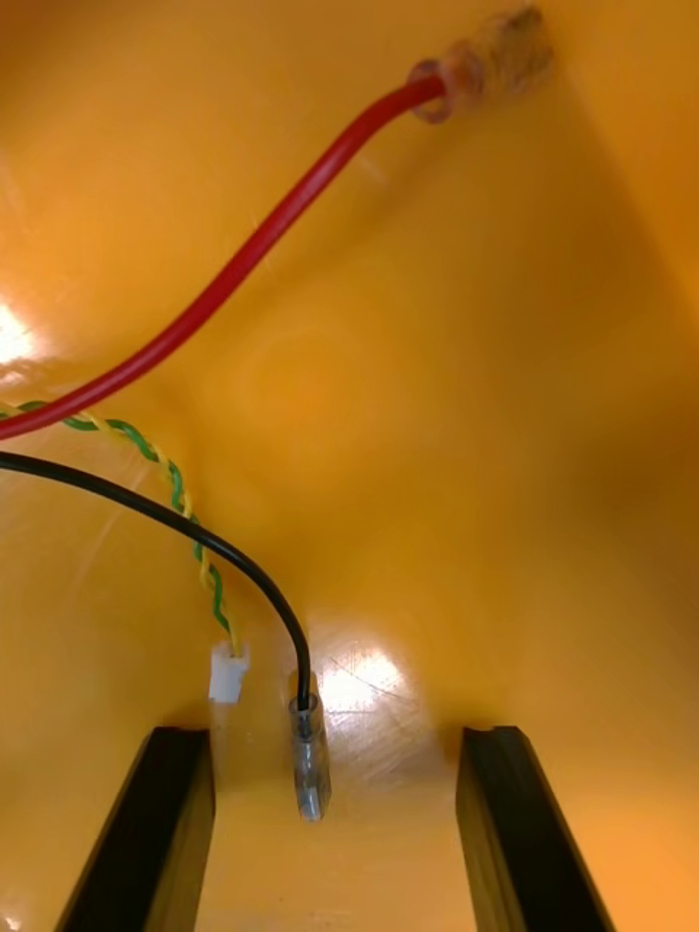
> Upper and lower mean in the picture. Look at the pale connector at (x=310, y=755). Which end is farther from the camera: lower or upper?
the lower end
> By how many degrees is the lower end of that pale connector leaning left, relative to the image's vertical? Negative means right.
-6
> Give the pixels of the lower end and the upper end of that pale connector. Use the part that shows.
(x=317, y=820) and (x=305, y=694)
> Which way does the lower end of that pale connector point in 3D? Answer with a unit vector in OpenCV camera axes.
(0.06, 0.96, 0.26)
